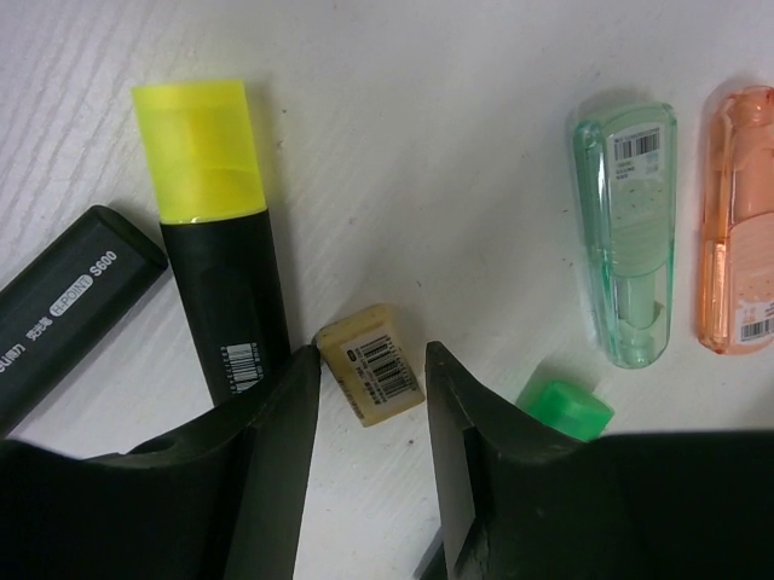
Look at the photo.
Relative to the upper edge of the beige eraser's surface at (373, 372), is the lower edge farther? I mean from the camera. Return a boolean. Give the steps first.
Normal (right, down, forward): [0.14, 0.34, -0.93]
Result: True
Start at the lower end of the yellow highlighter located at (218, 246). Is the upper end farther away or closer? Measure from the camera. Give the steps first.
Ends: upper (184, 82); lower (251, 396)
Axis, lower to upper (right, down, forward): [-0.08, -0.93, -0.36]
Result: Closer.
